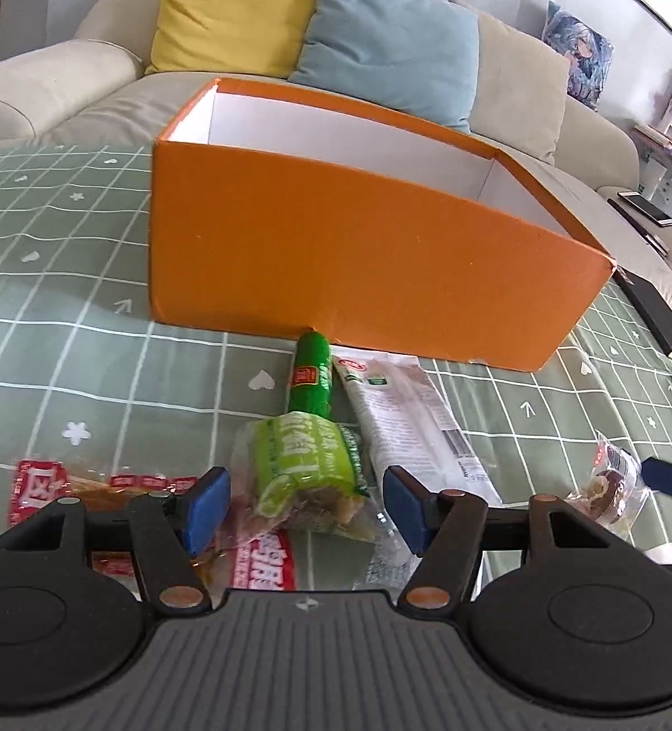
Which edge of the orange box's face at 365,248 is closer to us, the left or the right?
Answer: Left
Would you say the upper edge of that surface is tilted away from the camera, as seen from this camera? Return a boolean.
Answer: False
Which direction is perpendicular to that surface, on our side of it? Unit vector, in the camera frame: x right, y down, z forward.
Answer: [0.09, 0.74, -0.66]
